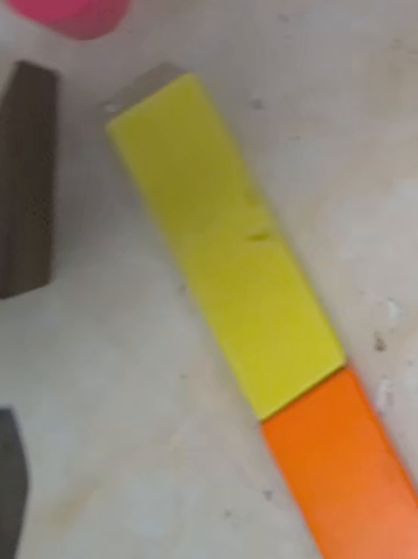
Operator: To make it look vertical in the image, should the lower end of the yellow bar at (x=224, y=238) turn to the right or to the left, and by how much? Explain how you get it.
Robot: Ends: lower (x=304, y=394); upper (x=149, y=93)
Result: turn it 27° to the left
